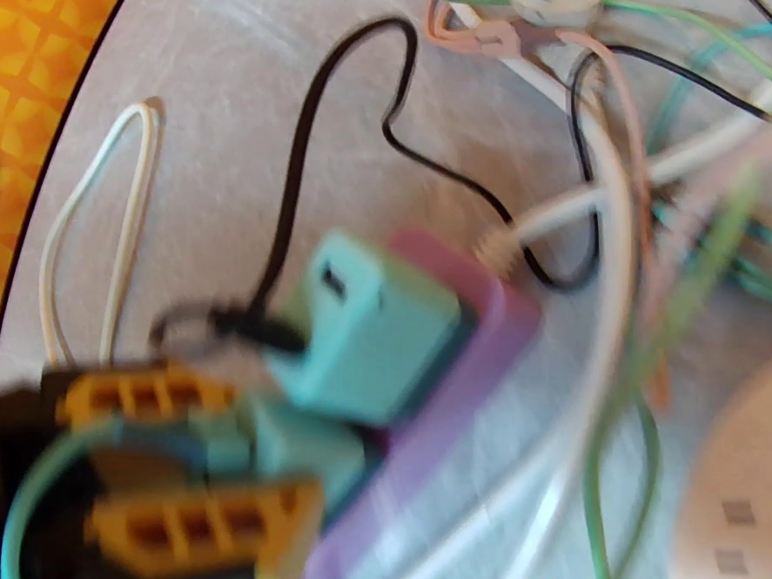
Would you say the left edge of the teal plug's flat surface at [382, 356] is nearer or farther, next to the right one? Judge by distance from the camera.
Nearer
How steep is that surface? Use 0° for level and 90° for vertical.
79 degrees
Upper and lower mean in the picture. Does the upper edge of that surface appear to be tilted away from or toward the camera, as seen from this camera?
Toward
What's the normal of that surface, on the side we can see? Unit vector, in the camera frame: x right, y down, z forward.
(0.49, 0.50, -0.72)
